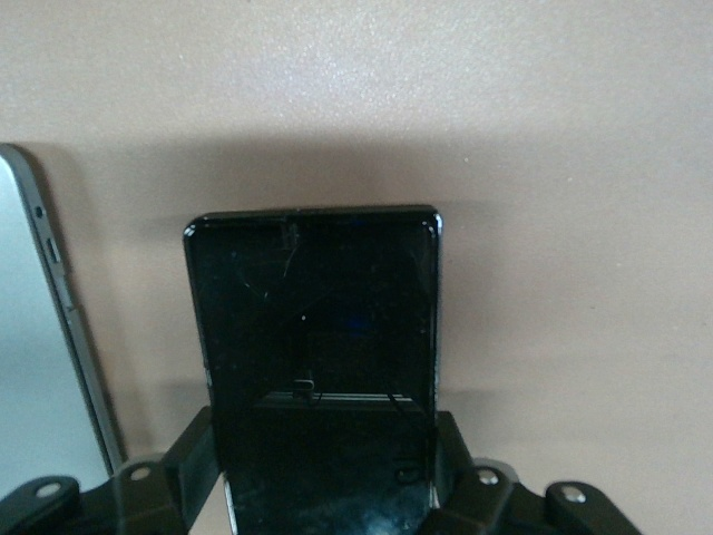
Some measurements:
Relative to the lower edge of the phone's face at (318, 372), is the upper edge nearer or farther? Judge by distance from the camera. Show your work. Normal (right, down, forward): (-0.04, 0.28, -0.96)
Result: nearer
